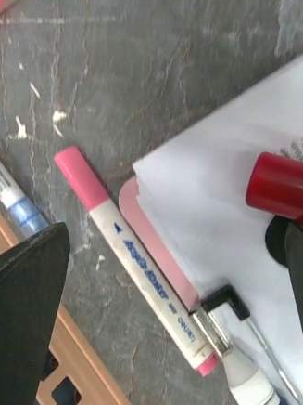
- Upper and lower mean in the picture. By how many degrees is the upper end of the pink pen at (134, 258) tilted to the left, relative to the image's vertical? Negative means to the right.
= 34
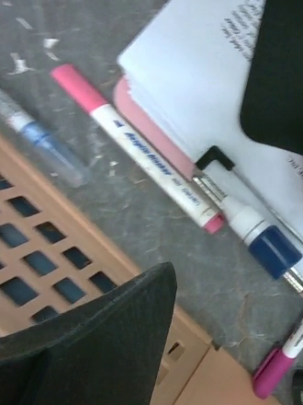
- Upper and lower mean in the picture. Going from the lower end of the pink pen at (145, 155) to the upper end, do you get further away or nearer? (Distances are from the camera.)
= further away
